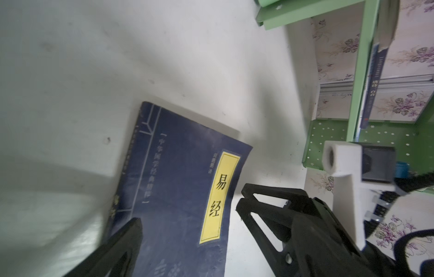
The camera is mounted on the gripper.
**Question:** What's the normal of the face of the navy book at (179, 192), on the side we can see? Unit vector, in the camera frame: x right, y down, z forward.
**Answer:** x=0.72, y=0.16, z=-0.67

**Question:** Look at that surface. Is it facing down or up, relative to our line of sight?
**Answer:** down

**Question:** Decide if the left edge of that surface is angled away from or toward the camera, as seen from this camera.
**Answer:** toward

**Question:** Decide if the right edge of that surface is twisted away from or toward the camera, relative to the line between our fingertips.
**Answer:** away

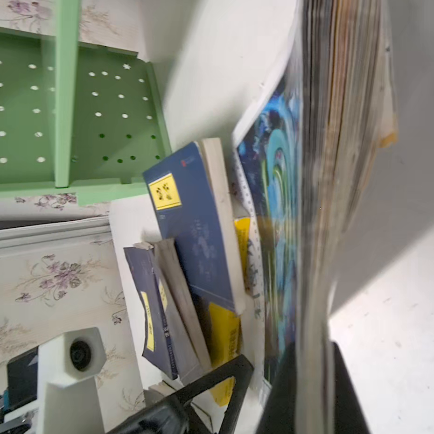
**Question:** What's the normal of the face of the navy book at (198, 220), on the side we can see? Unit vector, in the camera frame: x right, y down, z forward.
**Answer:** x=-0.88, y=0.25, z=-0.40

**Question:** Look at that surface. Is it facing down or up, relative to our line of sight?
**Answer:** down

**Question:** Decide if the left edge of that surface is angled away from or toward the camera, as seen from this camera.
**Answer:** away

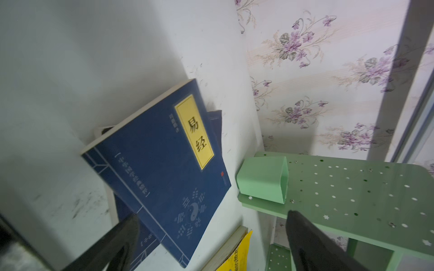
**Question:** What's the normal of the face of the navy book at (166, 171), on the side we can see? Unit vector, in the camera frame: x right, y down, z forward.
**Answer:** x=0.84, y=0.08, z=-0.54

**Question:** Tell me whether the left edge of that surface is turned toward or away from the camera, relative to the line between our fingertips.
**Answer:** toward

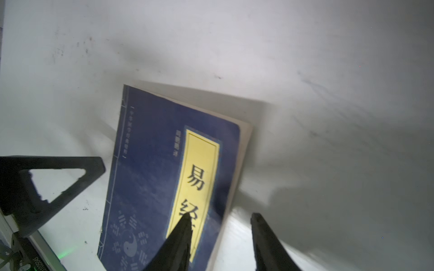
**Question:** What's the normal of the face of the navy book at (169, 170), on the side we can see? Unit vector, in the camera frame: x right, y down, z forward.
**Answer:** x=-0.46, y=0.09, z=-0.88

